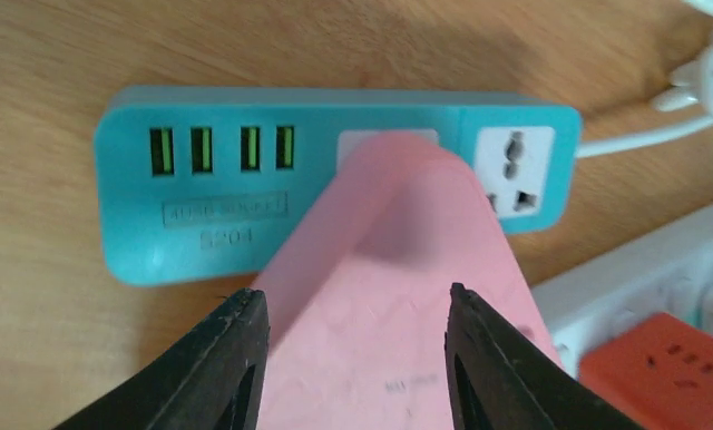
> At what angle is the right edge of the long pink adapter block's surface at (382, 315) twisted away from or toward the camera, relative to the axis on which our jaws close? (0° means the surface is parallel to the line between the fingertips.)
Away by 21 degrees.
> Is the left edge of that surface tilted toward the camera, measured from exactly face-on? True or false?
True.
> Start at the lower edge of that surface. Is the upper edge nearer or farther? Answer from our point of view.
Nearer.
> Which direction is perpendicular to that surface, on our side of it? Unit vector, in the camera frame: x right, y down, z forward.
x=0.35, y=0.35, z=-0.87
